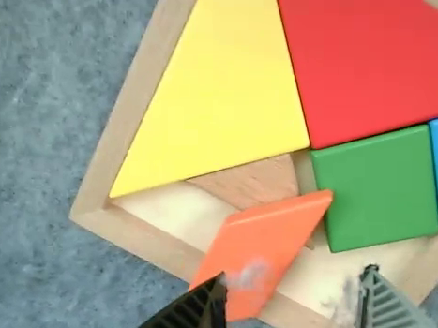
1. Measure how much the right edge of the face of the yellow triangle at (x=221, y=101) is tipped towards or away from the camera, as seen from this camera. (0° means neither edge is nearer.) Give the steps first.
Normal (right, down, forward): [-0.16, 0.20, -0.97]
Result: Towards by 9 degrees.
